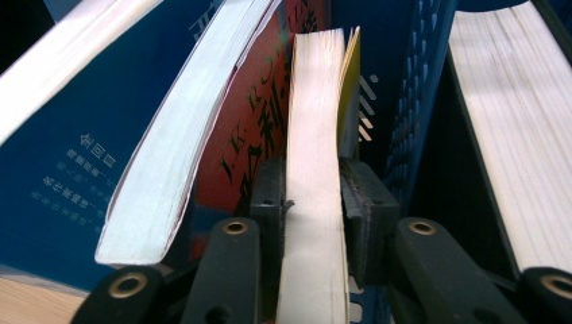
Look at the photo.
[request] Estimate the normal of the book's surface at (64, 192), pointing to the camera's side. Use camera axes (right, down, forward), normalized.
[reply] [0.92, 0.09, -0.38]
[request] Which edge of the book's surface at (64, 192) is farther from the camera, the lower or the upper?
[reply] lower
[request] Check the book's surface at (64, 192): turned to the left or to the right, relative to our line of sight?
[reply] right
